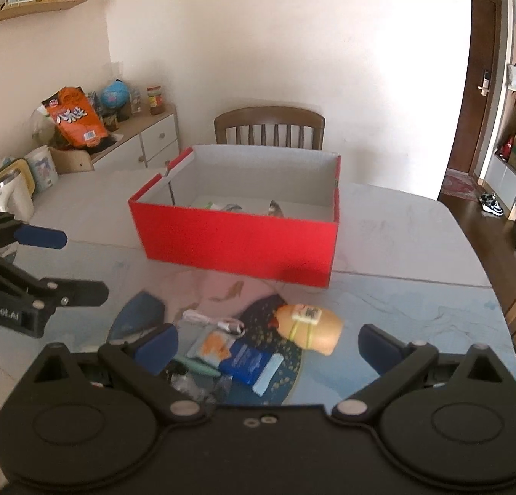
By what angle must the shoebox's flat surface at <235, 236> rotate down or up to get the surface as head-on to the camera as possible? Turn it 43 degrees up.
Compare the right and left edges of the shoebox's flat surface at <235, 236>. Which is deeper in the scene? The left edge.
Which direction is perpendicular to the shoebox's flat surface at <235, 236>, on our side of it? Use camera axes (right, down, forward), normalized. (-0.25, 0.68, -0.69)
